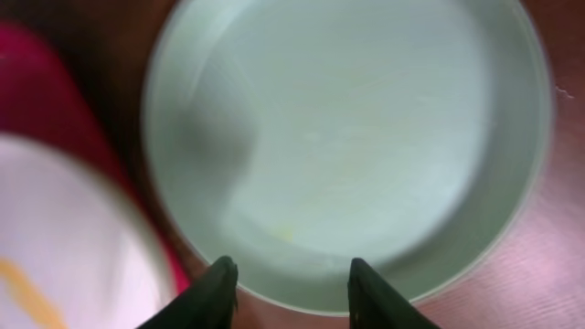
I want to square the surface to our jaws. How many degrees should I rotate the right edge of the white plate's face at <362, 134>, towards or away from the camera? turn it 7° away from the camera
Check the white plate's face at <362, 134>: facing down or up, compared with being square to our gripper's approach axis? up
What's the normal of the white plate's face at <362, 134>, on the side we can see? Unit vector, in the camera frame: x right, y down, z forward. (-0.12, 0.15, -0.98)
